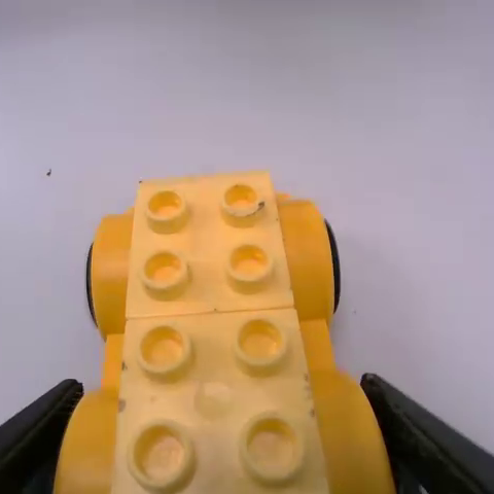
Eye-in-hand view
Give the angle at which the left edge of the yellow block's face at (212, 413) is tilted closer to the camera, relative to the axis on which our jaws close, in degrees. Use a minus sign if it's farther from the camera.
-3

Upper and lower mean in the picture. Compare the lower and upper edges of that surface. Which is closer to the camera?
the lower edge

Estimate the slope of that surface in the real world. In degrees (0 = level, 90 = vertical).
1 degree

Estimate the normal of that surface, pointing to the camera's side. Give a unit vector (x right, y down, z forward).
(-0.01, -0.56, -0.83)

